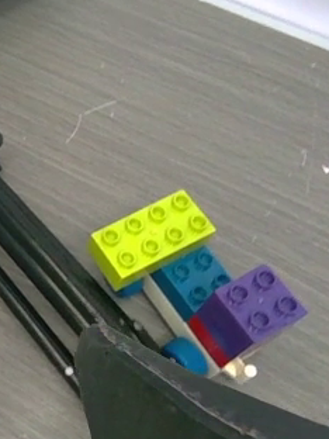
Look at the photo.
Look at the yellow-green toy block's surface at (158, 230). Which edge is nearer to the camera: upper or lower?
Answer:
lower
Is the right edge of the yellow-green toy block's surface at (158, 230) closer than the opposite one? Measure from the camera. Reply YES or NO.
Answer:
NO
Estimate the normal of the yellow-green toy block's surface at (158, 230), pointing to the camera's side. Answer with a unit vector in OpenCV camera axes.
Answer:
[0.21, -0.50, -0.84]
